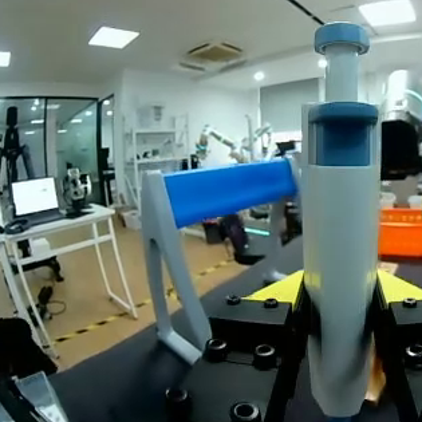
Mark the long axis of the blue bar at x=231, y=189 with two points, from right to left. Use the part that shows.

x=294, y=176 and x=168, y=202

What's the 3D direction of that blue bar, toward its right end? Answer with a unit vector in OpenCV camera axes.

(0.79, -0.21, 0.58)

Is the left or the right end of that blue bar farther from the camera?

the right end

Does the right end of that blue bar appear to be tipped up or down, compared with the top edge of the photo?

up

